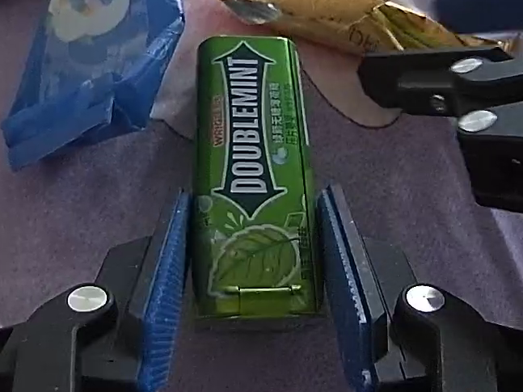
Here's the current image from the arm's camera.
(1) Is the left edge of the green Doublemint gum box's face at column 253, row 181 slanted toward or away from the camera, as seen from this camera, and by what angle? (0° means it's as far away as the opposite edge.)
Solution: toward by 4 deg
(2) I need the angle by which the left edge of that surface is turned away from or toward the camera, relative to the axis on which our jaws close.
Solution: toward by 2 deg
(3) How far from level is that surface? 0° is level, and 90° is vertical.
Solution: 3 deg
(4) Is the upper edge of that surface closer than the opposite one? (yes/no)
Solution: no
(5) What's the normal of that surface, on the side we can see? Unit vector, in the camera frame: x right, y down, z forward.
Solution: x=0.07, y=-0.40, z=-0.92
